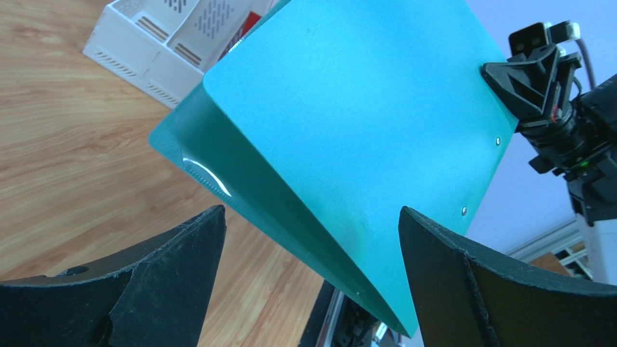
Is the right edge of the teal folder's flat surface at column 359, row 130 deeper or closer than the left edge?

Deeper.

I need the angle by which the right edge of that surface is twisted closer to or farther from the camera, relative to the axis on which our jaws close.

Farther from the camera by 36°.

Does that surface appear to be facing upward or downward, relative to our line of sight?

Upward.

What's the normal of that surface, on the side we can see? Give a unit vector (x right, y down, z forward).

x=0.58, y=-0.16, z=-0.80

